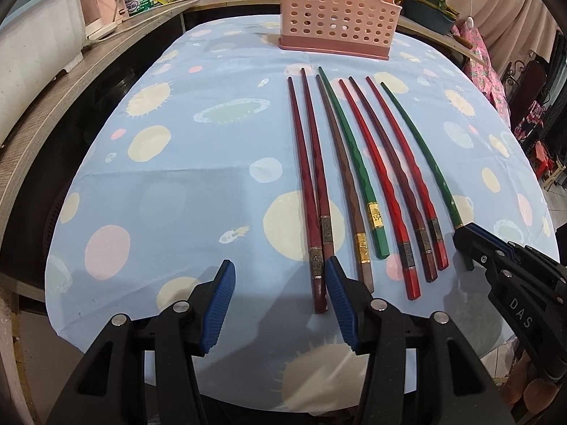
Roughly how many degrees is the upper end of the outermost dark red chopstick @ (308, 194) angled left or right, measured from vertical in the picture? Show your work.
Ends: upper (289, 77); lower (320, 313)
Result: 8° left
